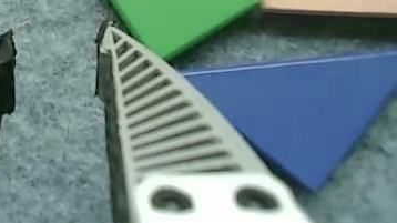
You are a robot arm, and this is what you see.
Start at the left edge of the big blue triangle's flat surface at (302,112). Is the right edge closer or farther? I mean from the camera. farther
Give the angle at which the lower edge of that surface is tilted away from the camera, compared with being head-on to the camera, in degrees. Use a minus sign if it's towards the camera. 1
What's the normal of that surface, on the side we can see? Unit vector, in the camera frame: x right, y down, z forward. [0.07, 0.03, -1.00]
